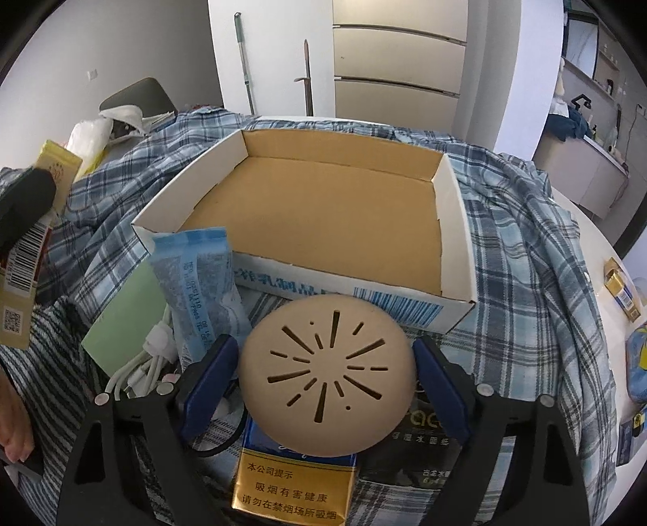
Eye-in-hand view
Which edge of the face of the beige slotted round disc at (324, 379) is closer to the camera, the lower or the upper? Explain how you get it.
Normal (right, down, forward): (-0.01, -0.67, -0.74)
Result: Lower
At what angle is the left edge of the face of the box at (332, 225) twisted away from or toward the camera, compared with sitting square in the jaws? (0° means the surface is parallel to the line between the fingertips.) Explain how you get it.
Normal (right, down, forward): (-0.01, -0.62, -0.79)
Line between the fingertips: (1.00, 0.00, 0.01)
Result: 1 deg away
